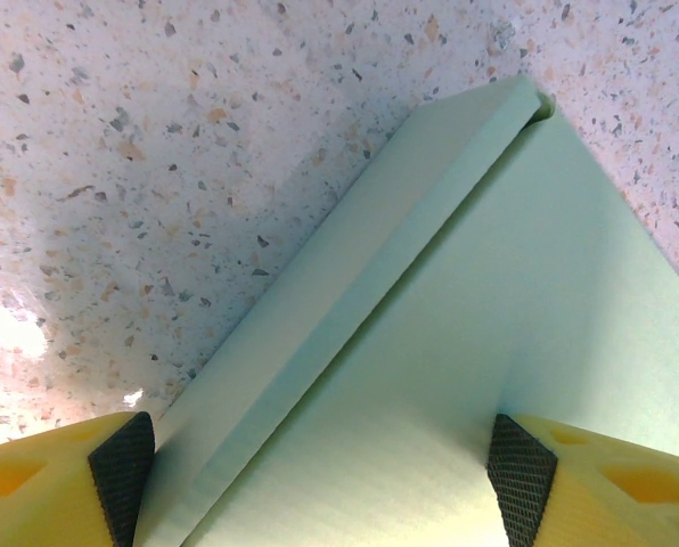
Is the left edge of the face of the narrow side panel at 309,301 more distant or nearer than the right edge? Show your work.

Normal (right, down, forward): [-0.71, -0.59, -0.39]
Result: more distant

